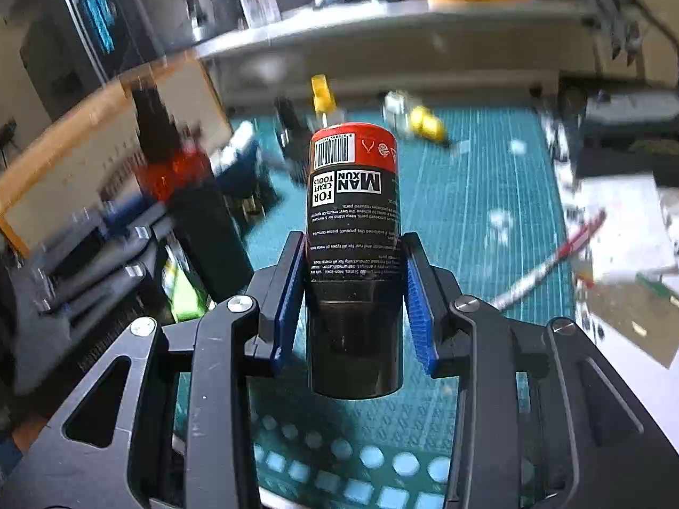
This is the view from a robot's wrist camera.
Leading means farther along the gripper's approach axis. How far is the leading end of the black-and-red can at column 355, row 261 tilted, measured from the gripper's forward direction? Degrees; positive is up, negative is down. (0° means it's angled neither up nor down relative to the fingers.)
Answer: 56
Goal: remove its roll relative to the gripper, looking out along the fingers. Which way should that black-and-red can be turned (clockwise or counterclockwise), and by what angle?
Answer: turn it 3 degrees clockwise
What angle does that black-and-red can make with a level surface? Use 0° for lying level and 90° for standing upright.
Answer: 35 degrees
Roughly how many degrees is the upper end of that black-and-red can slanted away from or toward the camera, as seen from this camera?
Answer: 2 degrees away
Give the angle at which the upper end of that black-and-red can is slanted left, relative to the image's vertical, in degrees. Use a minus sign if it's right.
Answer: 2
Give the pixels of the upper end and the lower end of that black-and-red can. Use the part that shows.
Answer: column 350, row 122 and column 360, row 398
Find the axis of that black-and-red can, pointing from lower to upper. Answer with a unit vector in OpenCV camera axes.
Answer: x=-0.03, y=-1.00, z=0.05
